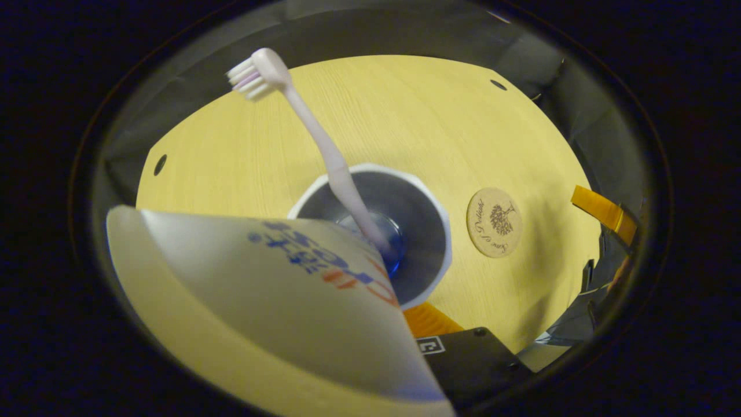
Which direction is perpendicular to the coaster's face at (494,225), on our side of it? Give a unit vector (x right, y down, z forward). [0.01, -0.23, -0.97]
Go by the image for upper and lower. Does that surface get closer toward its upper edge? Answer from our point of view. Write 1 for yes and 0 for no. 0
